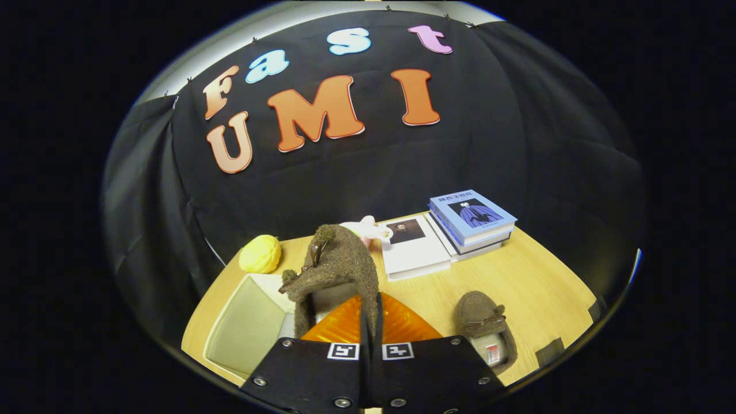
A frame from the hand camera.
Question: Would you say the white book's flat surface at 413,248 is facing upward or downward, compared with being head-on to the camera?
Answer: upward

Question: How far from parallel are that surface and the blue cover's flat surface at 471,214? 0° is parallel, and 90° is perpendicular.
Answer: 2 deg

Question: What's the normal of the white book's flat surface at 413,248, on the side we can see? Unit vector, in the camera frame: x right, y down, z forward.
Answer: [-0.23, -0.89, -0.40]

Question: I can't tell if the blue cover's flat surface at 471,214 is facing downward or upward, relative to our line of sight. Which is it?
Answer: upward

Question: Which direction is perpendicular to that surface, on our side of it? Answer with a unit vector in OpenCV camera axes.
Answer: [-0.25, -0.88, -0.40]

